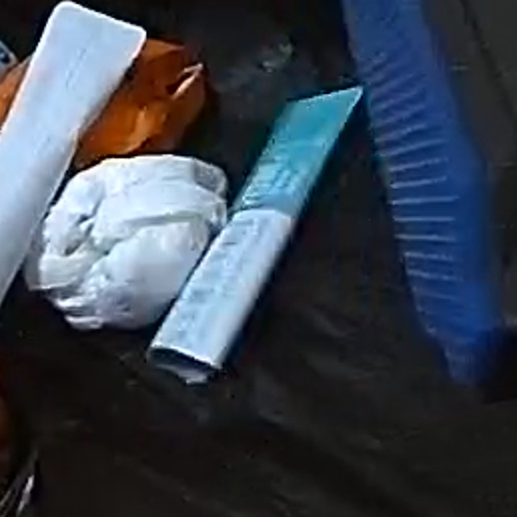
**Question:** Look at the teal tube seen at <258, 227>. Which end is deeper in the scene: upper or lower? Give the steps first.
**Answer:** Ends: upper <336, 78>; lower <176, 373>
Axis, lower to upper (right, down, forward): [0.35, -0.71, 0.61]
Result: The upper end

